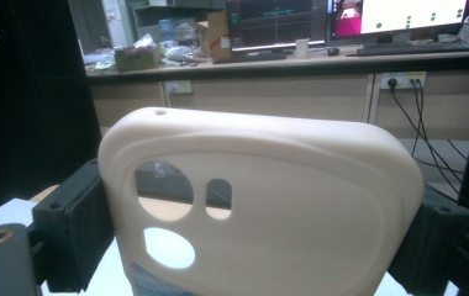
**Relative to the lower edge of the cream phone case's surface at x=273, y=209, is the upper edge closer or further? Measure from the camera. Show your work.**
Normal (right, down, forward): [-0.12, 0.36, -0.93]
Result: Closer.

